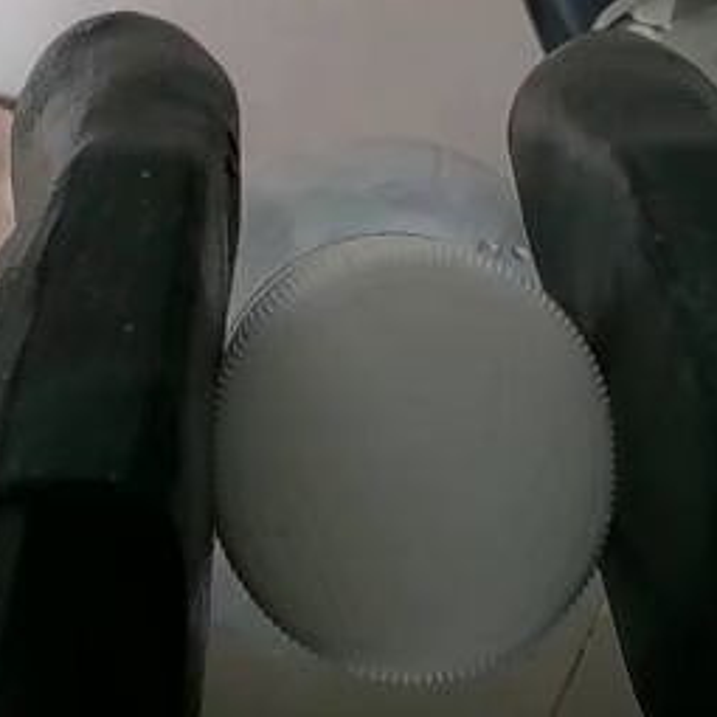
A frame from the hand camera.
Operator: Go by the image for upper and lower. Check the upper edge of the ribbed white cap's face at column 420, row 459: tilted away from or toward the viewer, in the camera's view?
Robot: toward
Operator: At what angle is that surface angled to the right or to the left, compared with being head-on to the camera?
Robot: right by 3 deg
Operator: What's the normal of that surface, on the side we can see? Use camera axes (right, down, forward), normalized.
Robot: x=0.00, y=0.14, z=-0.99
